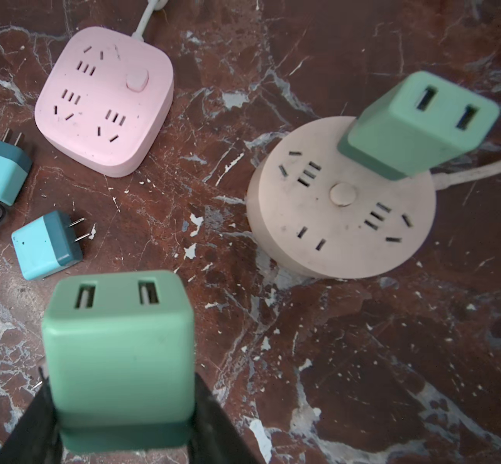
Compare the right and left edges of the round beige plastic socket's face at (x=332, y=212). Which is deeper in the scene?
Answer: Right
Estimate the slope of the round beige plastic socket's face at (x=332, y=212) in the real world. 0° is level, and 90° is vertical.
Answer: 0°
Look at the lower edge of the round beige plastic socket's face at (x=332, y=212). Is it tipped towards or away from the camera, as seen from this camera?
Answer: Towards
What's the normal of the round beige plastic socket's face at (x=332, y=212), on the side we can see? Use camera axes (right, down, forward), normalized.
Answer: (0.27, -0.13, -0.95)
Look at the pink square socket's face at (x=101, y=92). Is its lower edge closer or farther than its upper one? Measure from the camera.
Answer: Closer
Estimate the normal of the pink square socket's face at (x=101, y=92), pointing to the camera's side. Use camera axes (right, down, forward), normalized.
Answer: (0.27, -0.13, -0.95)
